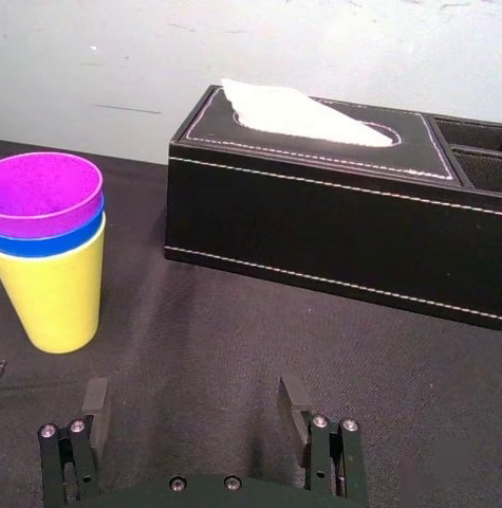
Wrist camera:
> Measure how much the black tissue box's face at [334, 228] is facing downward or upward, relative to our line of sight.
downward by 34 degrees
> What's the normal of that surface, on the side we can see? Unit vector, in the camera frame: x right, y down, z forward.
[-0.15, 0.61, -0.78]
